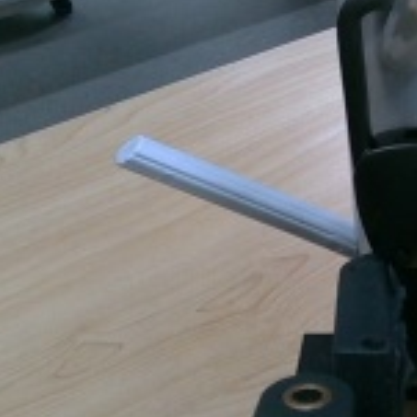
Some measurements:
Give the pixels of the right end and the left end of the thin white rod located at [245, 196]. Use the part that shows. [360, 243] and [120, 145]
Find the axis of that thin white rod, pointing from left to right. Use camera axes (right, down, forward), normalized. x=0.92, y=0.36, z=0.17
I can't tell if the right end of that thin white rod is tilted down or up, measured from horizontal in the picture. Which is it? down
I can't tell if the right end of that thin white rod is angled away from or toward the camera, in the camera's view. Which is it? away
